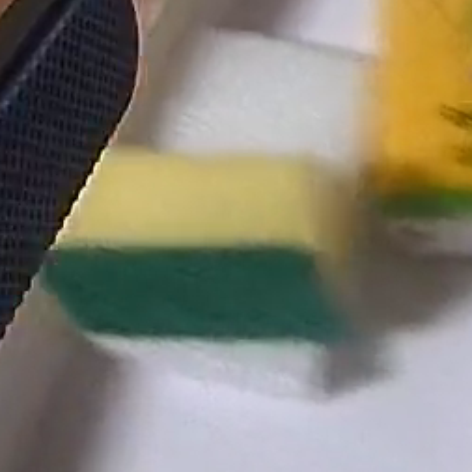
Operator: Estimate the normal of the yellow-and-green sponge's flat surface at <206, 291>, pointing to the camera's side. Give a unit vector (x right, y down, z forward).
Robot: x=-0.05, y=0.83, z=-0.56
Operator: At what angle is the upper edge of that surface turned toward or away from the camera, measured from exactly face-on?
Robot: 59° toward
